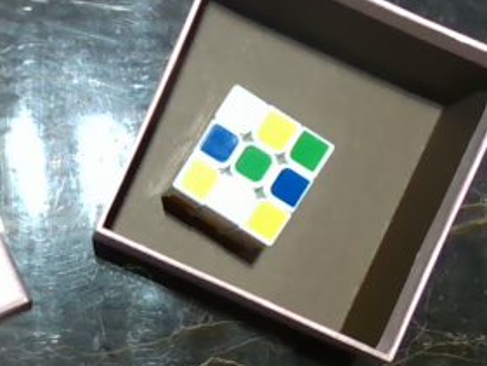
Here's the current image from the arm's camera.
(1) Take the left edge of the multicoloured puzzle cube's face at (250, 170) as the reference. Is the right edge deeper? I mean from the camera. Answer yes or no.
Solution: yes
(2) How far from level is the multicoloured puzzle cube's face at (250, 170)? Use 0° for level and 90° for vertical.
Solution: 1 degree
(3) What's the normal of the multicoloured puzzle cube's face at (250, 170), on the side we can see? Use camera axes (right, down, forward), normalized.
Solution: x=0.19, y=-0.12, z=-0.97
